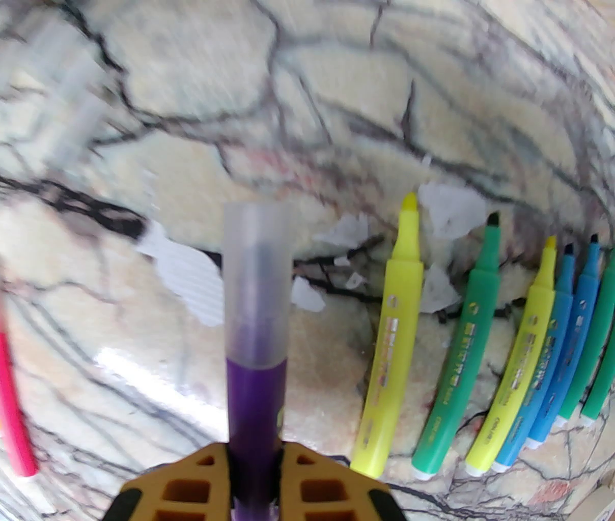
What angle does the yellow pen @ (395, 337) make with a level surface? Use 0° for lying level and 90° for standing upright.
1°.
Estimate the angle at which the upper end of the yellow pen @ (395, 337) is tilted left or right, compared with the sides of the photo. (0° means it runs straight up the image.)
Right by 10°.
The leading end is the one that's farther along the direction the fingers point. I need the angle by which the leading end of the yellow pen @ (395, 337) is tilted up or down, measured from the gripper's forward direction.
Up by 63°.
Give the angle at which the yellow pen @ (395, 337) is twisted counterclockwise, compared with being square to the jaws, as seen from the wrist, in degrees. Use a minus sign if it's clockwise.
-8
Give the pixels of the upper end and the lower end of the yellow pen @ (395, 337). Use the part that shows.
(410, 192) and (362, 476)
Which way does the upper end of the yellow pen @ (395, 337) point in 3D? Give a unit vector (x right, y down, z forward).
(0.11, -0.99, 0.02)
